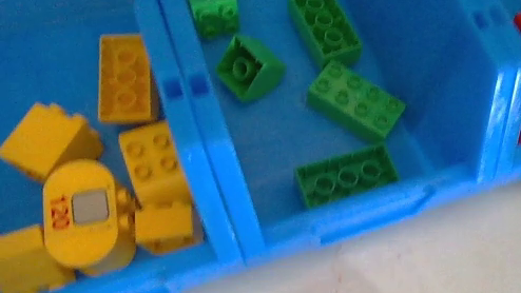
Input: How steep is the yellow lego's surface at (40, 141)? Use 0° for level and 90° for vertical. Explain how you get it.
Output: Normal (right, down, forward): x=-0.05, y=-0.45, z=-0.89
Up: x=-0.04, y=-0.45, z=-0.89
Result: 1°
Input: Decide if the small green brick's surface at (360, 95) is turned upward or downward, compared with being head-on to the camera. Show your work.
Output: Normal (right, down, forward): x=-0.06, y=-0.44, z=-0.90
Result: up
